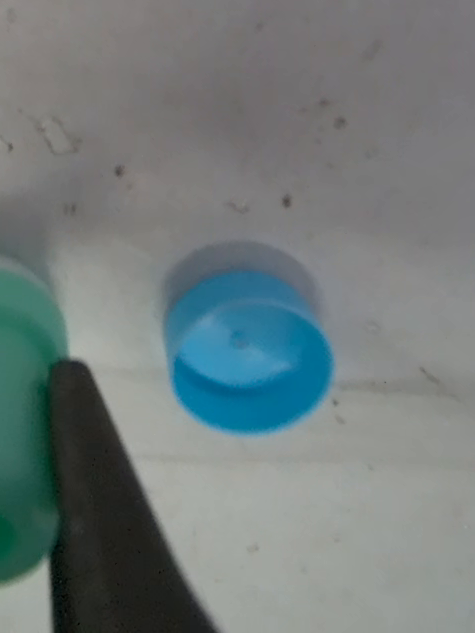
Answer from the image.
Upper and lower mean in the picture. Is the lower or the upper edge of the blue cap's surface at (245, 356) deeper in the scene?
the lower edge
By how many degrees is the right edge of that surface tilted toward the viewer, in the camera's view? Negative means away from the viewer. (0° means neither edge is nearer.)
-10
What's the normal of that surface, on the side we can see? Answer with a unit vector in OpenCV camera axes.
x=0.13, y=0.59, z=-0.80
